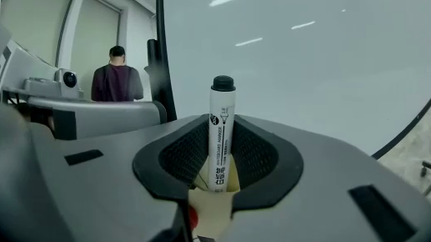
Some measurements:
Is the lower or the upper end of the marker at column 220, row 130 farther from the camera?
lower
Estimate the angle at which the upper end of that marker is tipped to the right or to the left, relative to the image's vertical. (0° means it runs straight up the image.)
right by 4 degrees
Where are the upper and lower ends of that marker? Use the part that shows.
column 224, row 75 and column 216, row 191
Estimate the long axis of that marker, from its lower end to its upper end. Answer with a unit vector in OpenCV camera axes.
x=0.04, y=-0.83, z=-0.55
